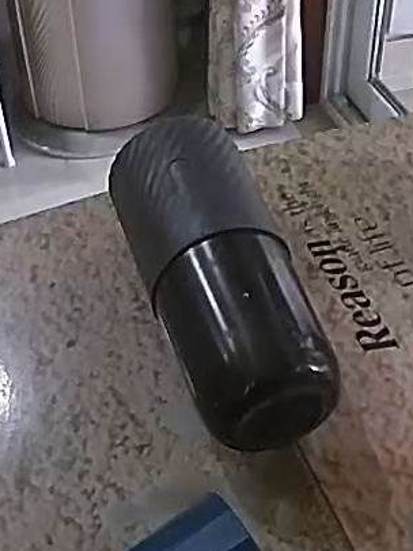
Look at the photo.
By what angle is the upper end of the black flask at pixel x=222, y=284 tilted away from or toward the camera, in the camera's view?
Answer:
away from the camera by 37°
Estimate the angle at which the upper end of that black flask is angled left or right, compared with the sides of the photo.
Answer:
left by 24°
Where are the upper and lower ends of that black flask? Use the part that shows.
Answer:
x=153, y=123 and x=294, y=445
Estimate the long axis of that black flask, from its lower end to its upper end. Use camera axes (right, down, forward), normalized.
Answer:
x=-0.32, y=-0.74, z=0.59
